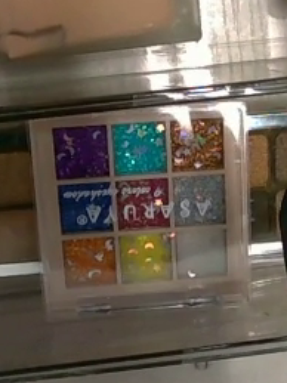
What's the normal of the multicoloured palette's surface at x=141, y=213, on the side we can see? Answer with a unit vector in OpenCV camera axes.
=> (0.03, 0.26, -0.97)
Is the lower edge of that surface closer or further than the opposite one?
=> Further
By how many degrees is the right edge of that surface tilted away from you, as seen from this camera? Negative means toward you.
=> 2
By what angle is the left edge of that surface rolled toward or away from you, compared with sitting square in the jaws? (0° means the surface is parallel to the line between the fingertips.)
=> Toward me by 3°
